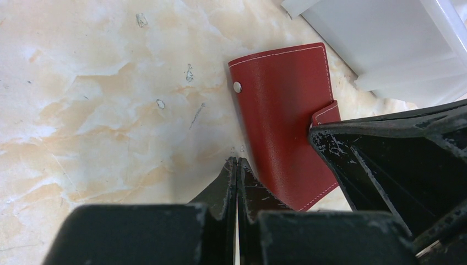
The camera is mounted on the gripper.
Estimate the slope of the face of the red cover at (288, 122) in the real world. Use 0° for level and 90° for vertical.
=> 2 deg
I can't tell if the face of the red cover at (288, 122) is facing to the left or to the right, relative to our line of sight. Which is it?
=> Right
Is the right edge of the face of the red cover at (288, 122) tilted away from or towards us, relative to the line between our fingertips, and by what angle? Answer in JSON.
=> {"direction": "away", "degrees": 27}
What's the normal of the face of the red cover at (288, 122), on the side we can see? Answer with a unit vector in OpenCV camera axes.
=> x=0.43, y=0.02, z=-0.90
